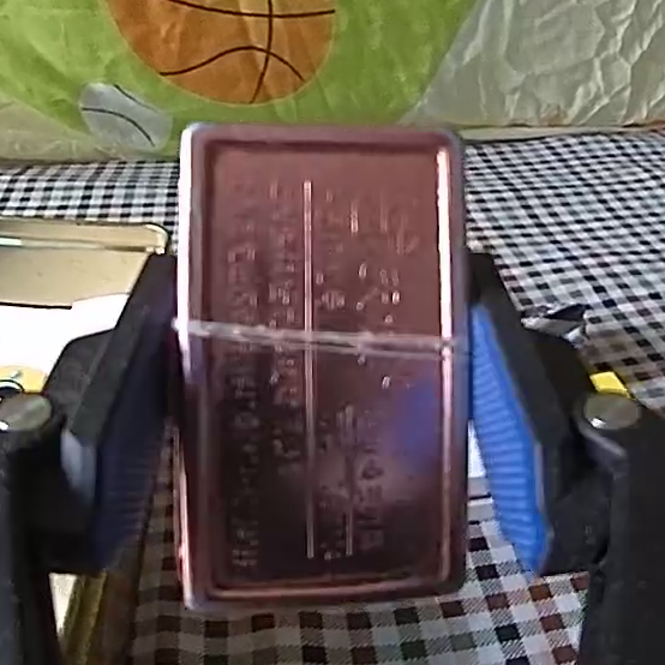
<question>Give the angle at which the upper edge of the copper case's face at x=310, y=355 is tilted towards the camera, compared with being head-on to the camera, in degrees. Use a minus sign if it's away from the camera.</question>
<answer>4</answer>
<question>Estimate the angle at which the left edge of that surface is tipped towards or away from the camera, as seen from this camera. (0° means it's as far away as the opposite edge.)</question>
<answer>6° towards the camera</answer>
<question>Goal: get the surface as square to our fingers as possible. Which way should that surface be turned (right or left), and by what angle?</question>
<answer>turn it 7° left</answer>
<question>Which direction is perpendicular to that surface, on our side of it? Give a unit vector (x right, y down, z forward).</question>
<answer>(0.13, 0.04, -0.99)</answer>
